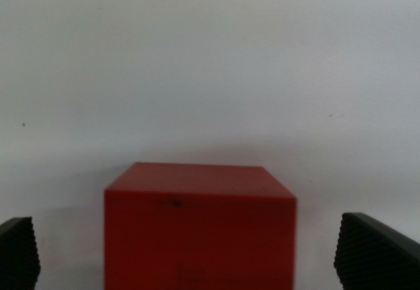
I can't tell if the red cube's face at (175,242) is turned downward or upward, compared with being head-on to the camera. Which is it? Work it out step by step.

Normal (right, down, forward): (0.05, 0.10, -0.99)
Result: down

